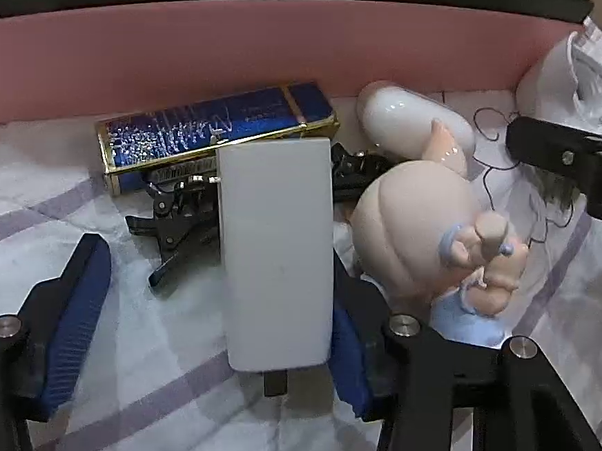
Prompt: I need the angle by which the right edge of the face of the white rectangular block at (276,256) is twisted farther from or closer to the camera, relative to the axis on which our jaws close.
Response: 3 degrees closer.

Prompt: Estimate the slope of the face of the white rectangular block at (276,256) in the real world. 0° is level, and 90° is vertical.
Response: 31 degrees.

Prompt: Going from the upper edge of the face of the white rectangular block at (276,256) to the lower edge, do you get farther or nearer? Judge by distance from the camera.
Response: Farther.

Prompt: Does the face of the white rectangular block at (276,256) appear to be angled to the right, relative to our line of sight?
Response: Yes.

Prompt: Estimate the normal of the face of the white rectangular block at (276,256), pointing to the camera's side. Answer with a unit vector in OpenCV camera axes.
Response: x=0.20, y=0.13, z=-0.97

